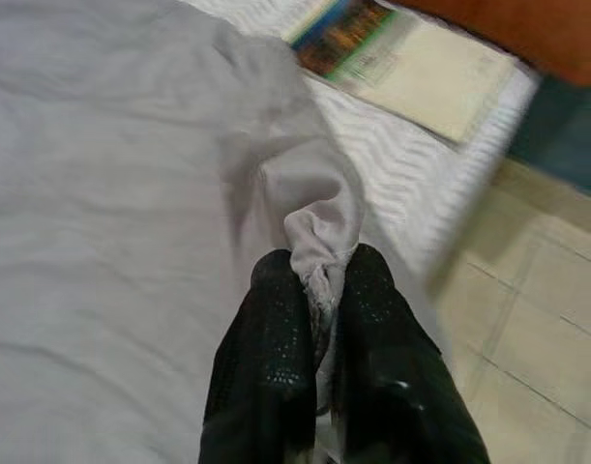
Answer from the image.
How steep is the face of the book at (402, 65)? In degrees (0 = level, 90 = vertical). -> 3 degrees
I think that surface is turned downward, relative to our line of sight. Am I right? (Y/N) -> N
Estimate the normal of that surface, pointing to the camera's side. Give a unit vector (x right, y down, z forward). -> x=0.05, y=-0.51, z=-0.86
